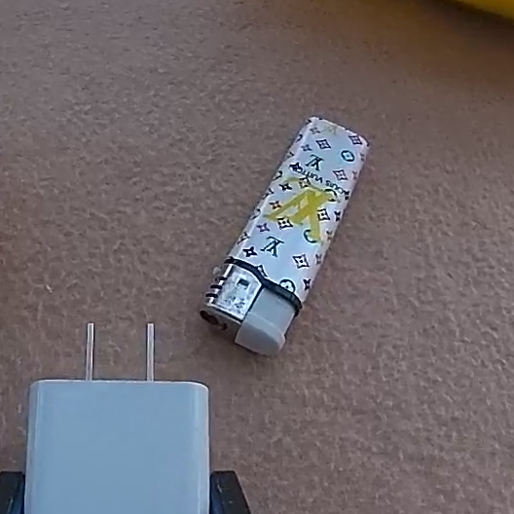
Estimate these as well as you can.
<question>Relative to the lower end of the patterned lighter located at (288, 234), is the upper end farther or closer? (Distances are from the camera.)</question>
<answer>farther</answer>
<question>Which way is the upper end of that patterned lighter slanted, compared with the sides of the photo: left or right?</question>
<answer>right</answer>
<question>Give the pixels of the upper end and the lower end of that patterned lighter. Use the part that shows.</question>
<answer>(338, 124) and (235, 344)</answer>
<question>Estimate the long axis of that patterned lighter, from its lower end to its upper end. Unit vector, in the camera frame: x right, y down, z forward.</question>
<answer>[0.37, -0.73, 0.57]</answer>
